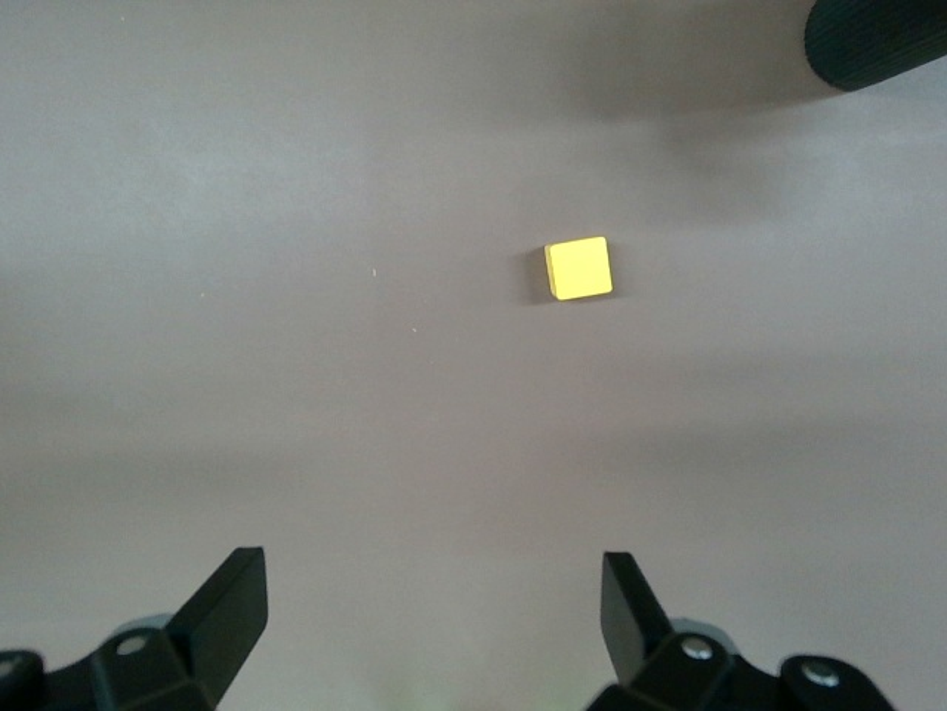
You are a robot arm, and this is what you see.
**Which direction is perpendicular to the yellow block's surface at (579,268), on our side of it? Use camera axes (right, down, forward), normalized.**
x=-0.02, y=0.18, z=-0.98

